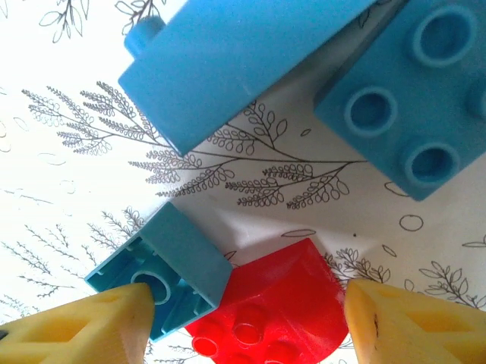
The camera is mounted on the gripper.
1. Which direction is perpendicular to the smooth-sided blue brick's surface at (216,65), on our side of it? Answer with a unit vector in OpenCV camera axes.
x=-0.21, y=0.40, z=-0.89
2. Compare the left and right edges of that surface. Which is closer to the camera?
Right.
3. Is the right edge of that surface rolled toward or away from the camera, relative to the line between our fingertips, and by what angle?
12° toward.
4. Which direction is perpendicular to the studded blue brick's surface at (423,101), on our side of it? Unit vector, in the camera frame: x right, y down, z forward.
x=-0.18, y=0.39, z=-0.90
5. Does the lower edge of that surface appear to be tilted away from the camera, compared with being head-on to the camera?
Yes.
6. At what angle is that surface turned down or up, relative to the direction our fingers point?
2° up.
